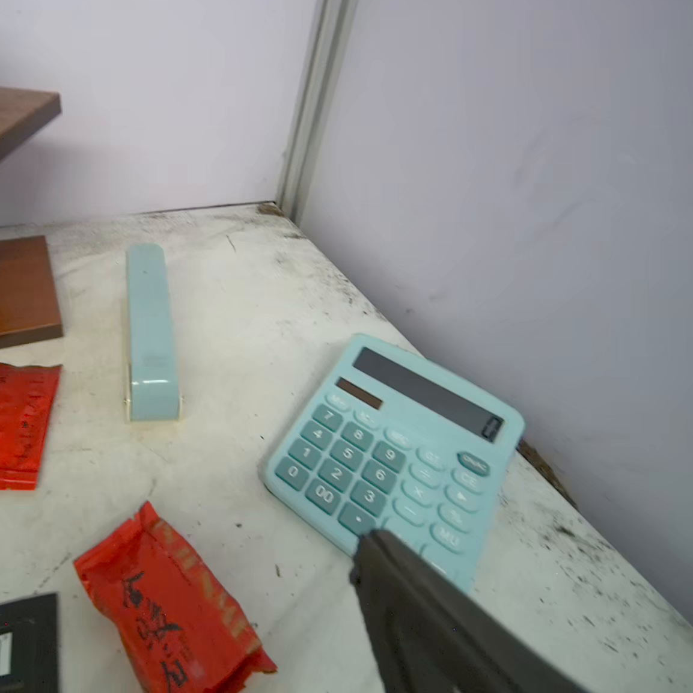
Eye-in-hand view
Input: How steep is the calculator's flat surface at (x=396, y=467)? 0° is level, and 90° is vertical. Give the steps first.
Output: Normal (right, down, forward): (0.25, -0.65, -0.72)
Up: (0.32, -0.73, -0.60)
Result: 9 degrees
